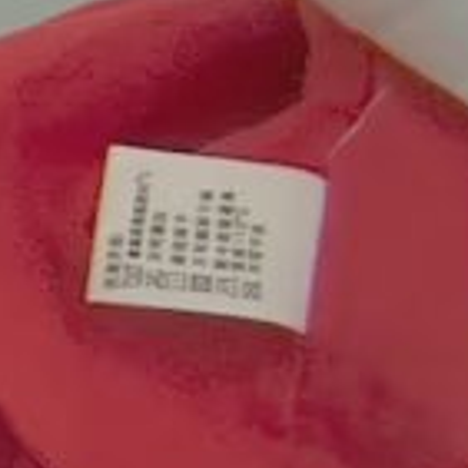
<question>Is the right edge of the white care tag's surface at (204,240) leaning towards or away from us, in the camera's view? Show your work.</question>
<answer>Normal (right, down, forward): x=0.42, y=-0.29, z=-0.86
Result: Away</answer>
